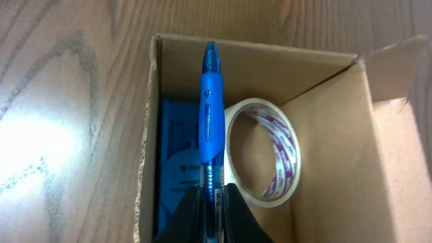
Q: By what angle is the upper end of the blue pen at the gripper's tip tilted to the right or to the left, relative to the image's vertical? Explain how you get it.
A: Ends: upper (211, 42); lower (213, 241)
Result: 1° left
